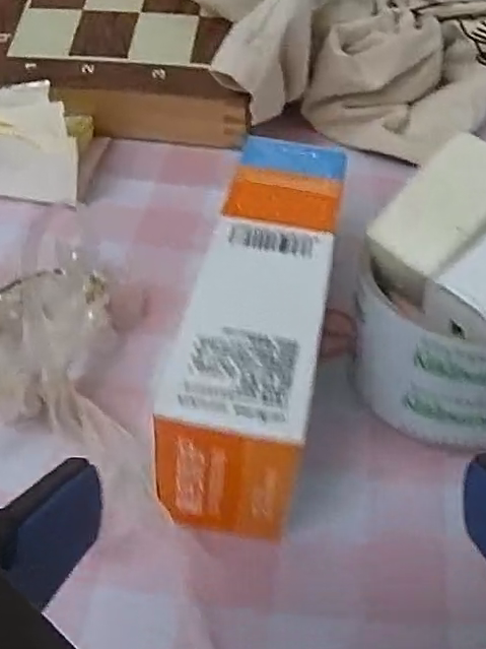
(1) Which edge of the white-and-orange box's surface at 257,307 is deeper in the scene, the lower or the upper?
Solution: upper
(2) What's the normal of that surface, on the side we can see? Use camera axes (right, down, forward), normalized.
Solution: x=0.06, y=-0.71, z=-0.70
